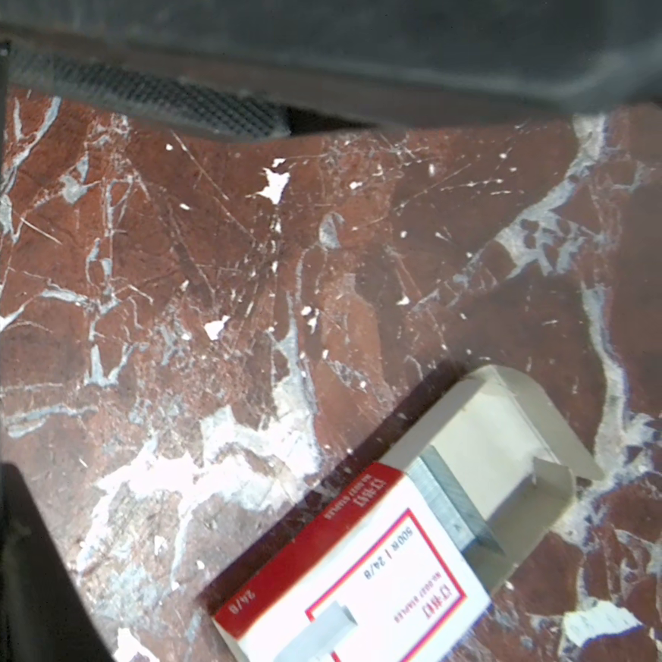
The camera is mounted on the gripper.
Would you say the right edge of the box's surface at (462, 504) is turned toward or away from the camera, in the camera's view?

away

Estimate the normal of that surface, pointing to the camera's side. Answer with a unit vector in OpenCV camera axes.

(0.71, -0.02, -0.70)

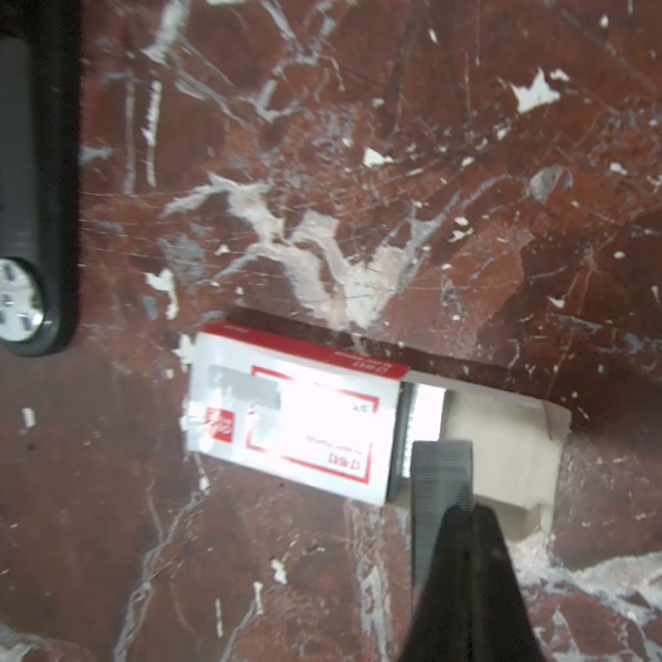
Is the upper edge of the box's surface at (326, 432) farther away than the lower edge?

no

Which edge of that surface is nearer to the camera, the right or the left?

right

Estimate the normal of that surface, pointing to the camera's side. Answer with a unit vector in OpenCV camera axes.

(-0.45, 0.22, -0.87)

